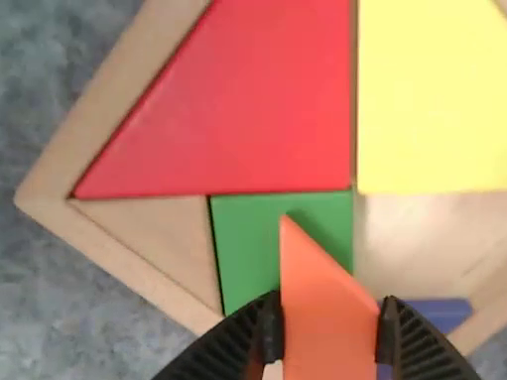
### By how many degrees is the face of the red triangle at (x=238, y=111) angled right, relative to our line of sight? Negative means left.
-8

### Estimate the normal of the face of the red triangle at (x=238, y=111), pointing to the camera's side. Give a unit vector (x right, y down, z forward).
(-0.11, 0.29, -0.95)

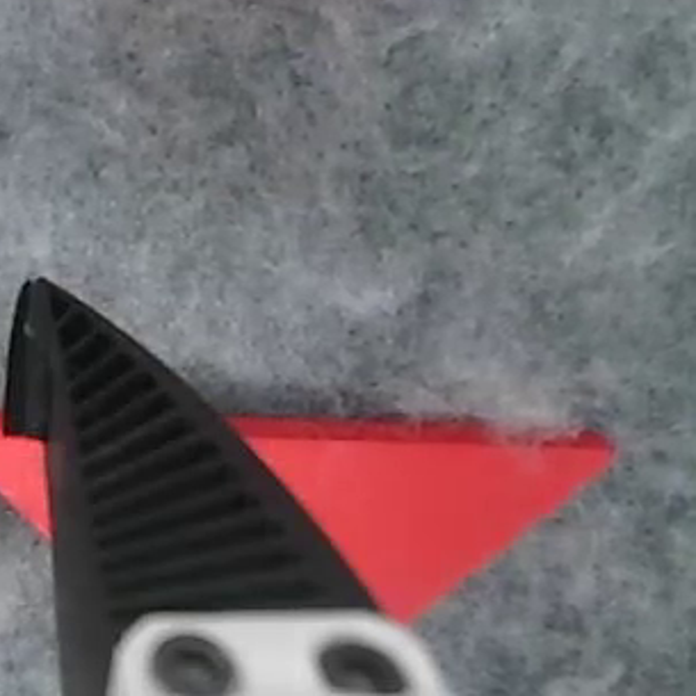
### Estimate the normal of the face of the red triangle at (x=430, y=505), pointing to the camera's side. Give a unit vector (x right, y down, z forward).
(0.25, 0.29, -0.92)

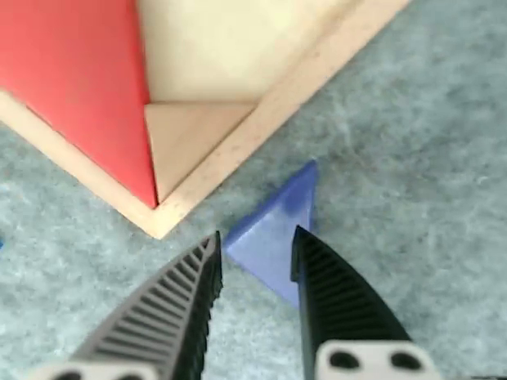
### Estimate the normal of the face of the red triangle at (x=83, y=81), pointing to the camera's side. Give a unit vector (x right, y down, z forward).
(0.03, 0.48, -0.88)

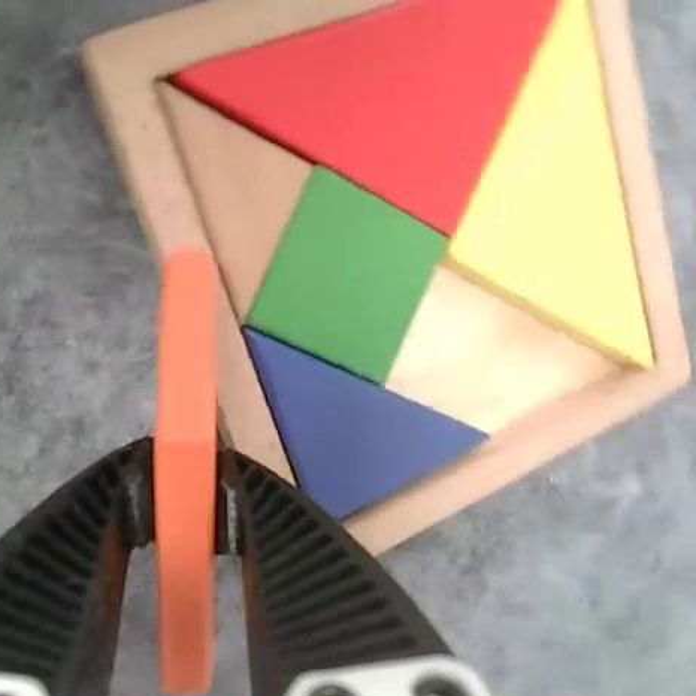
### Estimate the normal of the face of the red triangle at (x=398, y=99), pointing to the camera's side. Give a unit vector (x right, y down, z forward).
(0.51, 0.14, -0.85)

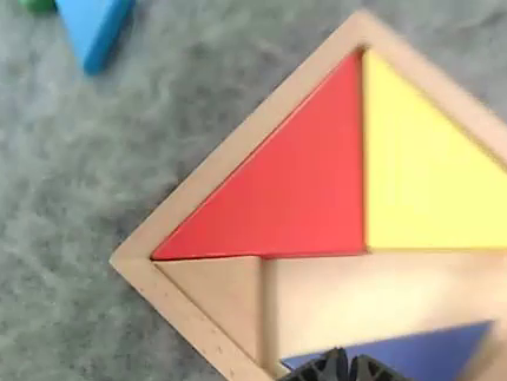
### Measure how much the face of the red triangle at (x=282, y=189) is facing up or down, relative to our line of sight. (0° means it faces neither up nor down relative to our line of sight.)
up by 19°

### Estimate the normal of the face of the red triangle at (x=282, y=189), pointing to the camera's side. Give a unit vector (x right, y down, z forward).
(-0.23, -0.32, -0.92)

